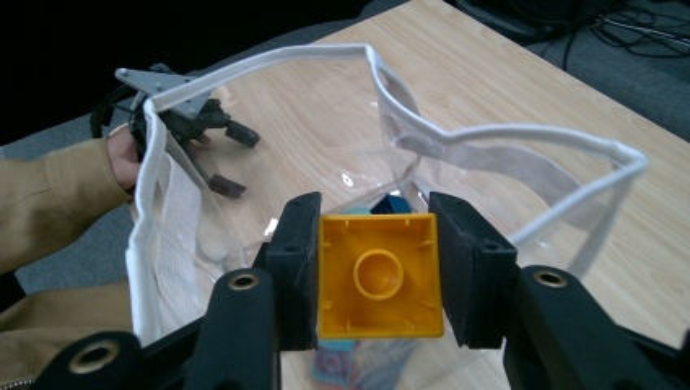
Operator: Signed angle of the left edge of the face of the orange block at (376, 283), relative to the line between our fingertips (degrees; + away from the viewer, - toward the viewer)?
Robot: 2
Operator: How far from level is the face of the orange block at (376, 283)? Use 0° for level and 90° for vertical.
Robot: 27 degrees
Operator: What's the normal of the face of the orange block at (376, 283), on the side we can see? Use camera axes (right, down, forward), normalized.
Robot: (-0.03, -0.13, -0.99)
